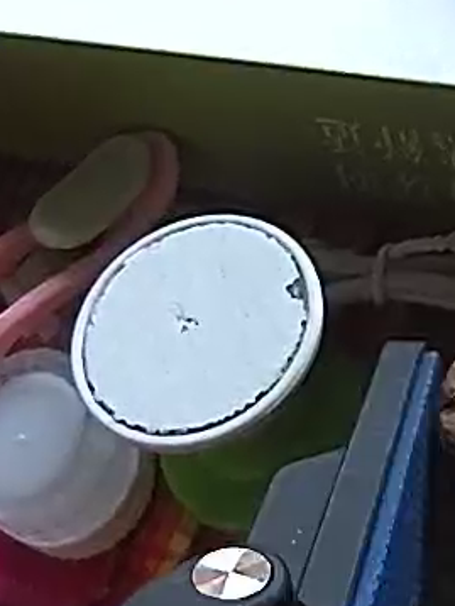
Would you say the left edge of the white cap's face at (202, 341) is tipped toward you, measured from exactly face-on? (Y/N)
N
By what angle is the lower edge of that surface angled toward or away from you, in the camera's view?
32° toward.
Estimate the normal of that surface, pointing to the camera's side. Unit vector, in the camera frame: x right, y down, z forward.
(-0.37, -0.51, -0.77)
